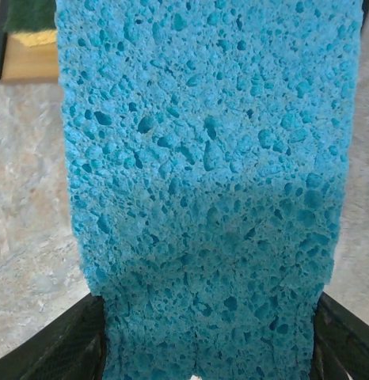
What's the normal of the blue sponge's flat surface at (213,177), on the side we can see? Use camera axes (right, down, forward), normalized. [-0.11, 0.16, -0.98]
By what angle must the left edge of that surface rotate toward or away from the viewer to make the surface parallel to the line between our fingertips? turn it toward the viewer by 2 degrees
